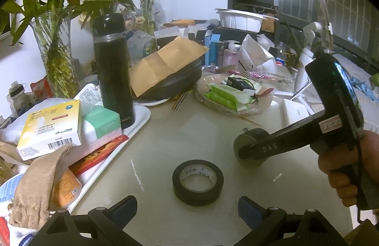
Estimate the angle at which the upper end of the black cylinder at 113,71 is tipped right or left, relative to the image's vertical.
10° left
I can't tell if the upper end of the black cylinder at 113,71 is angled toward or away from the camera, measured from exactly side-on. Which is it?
toward
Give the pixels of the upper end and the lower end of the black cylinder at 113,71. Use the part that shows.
106,14 and 126,128
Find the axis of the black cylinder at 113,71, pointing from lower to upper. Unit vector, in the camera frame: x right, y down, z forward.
[0.00, -0.85, -0.53]
